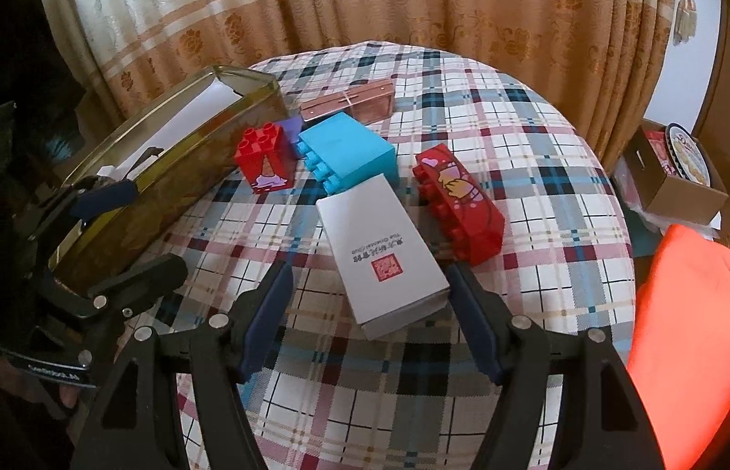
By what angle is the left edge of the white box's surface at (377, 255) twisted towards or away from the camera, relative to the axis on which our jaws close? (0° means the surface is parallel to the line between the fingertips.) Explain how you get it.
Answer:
Normal (right, down, forward): (-0.20, -0.56, -0.81)
Line between the fingertips: (1.00, 0.00, -0.01)
Result: 11 degrees away
